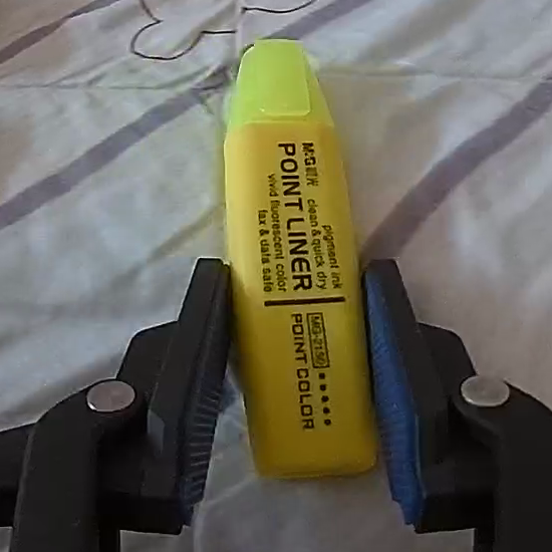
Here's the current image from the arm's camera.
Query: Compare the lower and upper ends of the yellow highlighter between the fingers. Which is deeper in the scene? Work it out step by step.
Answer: Ends: lower (319, 481); upper (273, 38)
Axis, upper to lower (right, down, forward): (0.08, 0.92, -0.38)
Result: Upper.
